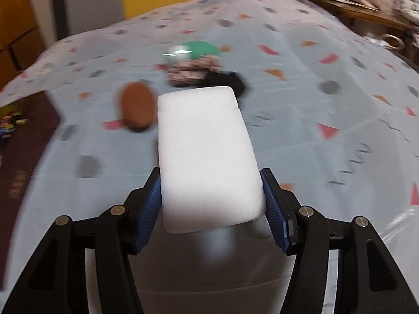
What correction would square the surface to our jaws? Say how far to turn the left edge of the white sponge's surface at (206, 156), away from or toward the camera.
0°
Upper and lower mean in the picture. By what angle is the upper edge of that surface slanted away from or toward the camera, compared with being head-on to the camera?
away from the camera by 26°
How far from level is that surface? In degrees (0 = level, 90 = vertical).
12°
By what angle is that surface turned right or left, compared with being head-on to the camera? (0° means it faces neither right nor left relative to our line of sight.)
left by 1°
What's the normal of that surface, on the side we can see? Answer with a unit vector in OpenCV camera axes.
(0.00, -0.43, -0.90)
